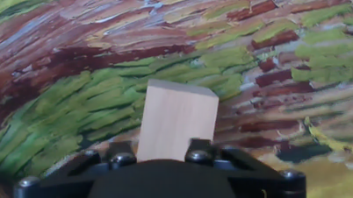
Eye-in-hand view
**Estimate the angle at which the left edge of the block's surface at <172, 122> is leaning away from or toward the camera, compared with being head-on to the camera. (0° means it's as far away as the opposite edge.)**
Toward by 1°

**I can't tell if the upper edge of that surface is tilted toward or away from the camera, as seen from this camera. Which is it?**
Toward

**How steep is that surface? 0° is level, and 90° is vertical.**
5°

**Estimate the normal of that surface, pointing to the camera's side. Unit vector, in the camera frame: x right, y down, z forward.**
x=0.02, y=0.23, z=-0.97

